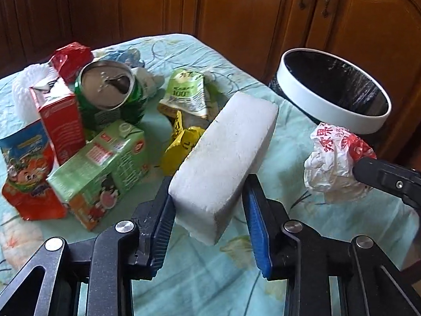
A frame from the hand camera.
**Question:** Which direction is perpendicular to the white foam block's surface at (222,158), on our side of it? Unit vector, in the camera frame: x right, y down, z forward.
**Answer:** (0.02, -0.58, -0.81)

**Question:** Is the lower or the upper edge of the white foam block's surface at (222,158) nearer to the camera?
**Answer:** lower

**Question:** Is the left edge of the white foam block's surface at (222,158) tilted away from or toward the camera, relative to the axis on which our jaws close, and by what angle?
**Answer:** 0 degrees

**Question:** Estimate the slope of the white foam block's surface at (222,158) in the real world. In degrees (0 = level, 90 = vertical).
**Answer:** 7 degrees

